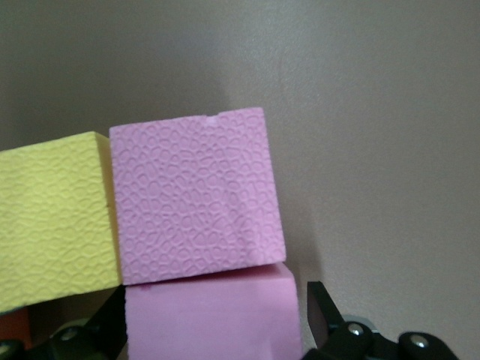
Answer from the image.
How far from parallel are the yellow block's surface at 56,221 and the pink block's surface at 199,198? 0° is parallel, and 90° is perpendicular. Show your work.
Normal (right, down, forward): x=0.02, y=-0.13, z=-0.99
Other normal: x=-0.02, y=-0.13, z=-0.99
Result: 2 deg
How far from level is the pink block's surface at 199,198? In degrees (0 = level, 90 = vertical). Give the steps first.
Normal (right, down, forward): x=-0.02, y=-0.13, z=-0.99
Up: x=-0.01, y=-0.14, z=-0.99
Result: 1 deg
